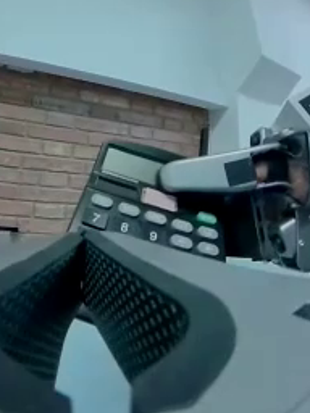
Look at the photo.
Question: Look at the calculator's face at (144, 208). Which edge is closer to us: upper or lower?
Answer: Lower

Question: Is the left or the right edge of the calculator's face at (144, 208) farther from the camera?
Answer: Right

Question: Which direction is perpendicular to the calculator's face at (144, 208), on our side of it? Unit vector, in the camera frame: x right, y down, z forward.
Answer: [0.36, -0.43, -0.83]

